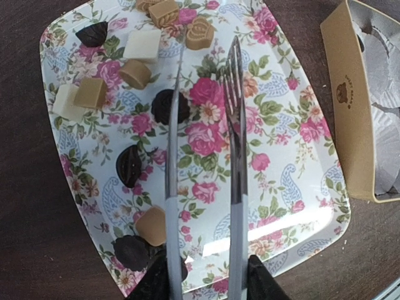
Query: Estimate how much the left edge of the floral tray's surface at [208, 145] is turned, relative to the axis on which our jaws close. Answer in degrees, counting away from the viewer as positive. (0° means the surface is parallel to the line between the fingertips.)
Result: -4
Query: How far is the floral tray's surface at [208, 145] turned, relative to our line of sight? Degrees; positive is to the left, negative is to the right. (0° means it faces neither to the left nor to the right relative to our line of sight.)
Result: -5
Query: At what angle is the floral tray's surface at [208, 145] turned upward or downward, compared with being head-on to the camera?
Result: Upward by 4°.
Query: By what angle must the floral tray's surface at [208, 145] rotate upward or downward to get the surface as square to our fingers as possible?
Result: Turn it downward by 26°.
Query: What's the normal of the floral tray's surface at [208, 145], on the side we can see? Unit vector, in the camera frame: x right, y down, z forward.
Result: [0.04, -0.05, -1.00]
